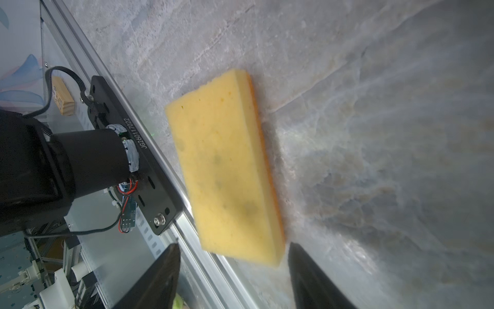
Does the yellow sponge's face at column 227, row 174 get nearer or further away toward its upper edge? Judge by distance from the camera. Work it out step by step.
Normal (right, down, forward): (-0.46, 0.22, -0.86)
Result: nearer

